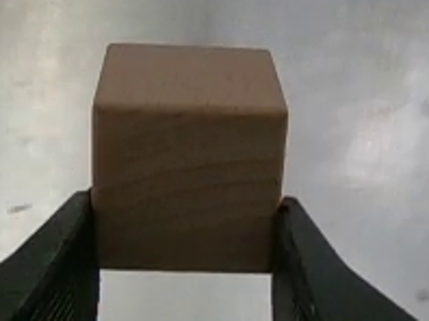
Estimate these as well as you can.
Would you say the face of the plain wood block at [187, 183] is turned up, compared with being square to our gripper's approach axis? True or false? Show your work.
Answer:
Normal (right, down, forward): (0.01, 0.39, -0.92)
Fingers: (0.02, -0.81, 0.59)
Result: true
